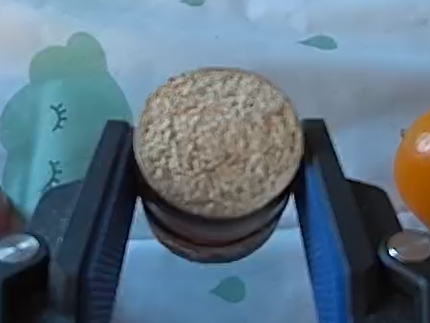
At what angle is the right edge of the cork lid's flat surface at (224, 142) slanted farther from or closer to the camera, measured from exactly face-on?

2° farther.

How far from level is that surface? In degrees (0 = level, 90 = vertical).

10°.

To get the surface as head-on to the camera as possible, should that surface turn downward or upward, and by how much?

Turn it 24° down.

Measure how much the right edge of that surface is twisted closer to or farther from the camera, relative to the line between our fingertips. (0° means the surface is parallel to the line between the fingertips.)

0°.

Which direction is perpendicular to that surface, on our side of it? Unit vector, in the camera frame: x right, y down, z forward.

(0.02, -0.37, -0.93)

